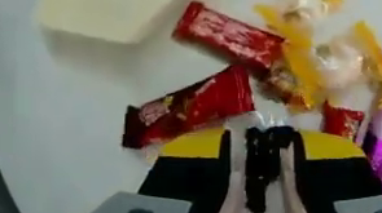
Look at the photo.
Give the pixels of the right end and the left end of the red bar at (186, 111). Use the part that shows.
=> (253, 85) and (118, 134)
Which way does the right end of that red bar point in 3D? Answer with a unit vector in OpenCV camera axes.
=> x=0.90, y=-0.36, z=-0.25
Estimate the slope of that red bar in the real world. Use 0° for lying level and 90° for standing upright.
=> 3 degrees
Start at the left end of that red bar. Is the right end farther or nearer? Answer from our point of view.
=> Nearer
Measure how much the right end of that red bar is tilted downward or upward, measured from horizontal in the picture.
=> Upward by 20 degrees
